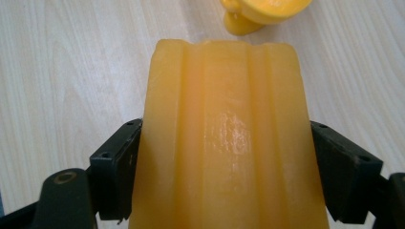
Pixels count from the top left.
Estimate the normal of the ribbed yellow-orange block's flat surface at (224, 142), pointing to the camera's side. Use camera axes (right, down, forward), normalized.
x=-0.01, y=-0.32, z=-0.95
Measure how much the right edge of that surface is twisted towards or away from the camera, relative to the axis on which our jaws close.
1 deg towards
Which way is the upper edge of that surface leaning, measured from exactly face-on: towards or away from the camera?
away
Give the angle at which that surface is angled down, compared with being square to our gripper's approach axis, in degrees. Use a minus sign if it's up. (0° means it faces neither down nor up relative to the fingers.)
-37
